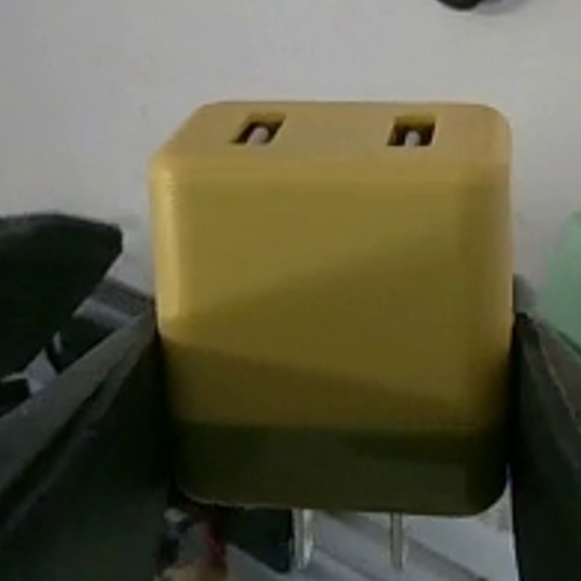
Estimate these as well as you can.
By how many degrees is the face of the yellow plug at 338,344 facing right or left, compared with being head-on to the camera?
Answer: 9° left
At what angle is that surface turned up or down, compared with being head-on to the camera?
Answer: 26° down
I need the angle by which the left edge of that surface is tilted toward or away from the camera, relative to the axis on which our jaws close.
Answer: 6° away
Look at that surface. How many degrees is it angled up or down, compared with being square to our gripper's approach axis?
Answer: 31° up
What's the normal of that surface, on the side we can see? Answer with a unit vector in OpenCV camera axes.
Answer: [-0.18, 0.40, -0.90]
